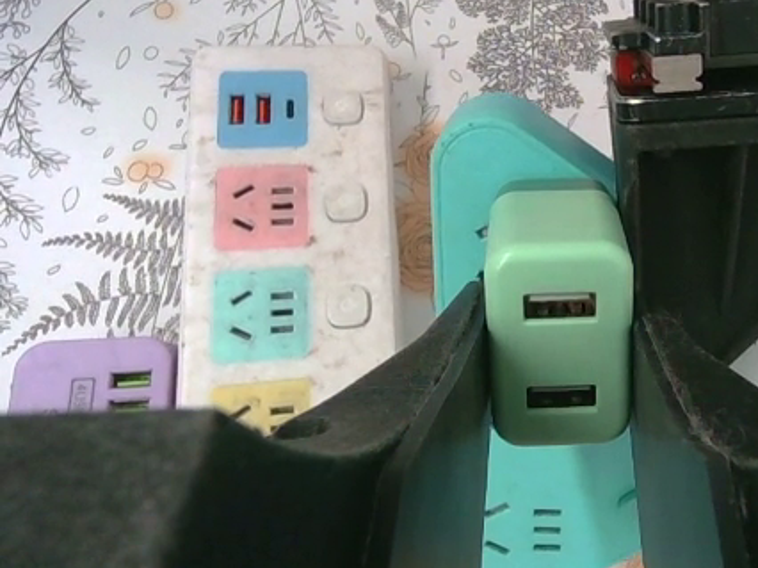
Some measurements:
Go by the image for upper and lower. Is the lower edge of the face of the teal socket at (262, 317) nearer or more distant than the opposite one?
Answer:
Nearer.
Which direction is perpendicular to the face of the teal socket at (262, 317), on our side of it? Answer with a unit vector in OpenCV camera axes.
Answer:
(-0.05, -0.22, -0.97)
